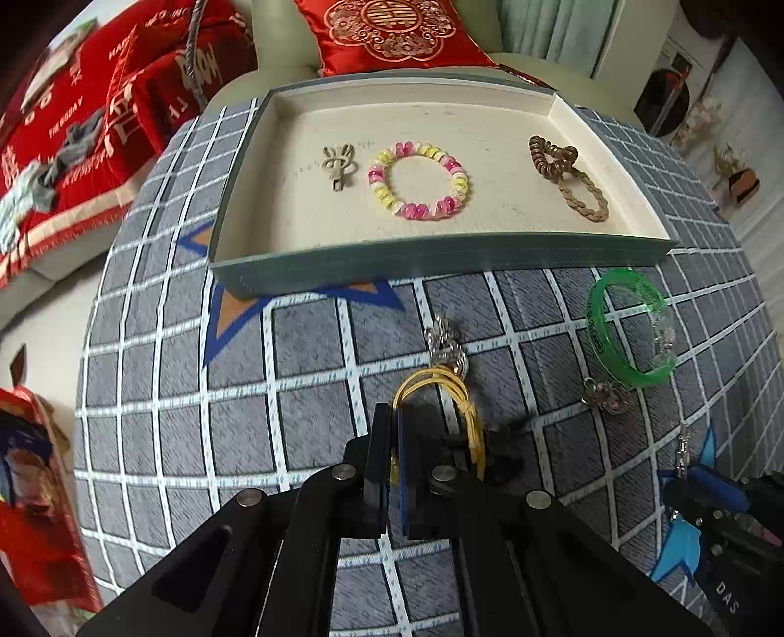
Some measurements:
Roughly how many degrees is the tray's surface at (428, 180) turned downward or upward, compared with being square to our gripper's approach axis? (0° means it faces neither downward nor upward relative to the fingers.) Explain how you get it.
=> Normal (right, down, forward): (0.01, -0.41, -0.91)
Fingers: (0.00, -0.21, 0.98)
Result: 37 degrees up
